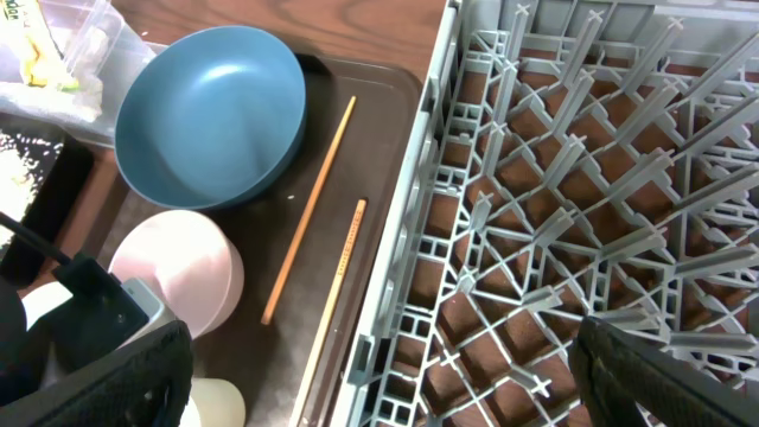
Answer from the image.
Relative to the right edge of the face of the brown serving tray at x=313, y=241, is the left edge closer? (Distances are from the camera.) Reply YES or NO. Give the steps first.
Normal (right, down, forward): (-0.17, -0.30, -0.94)
Result: NO

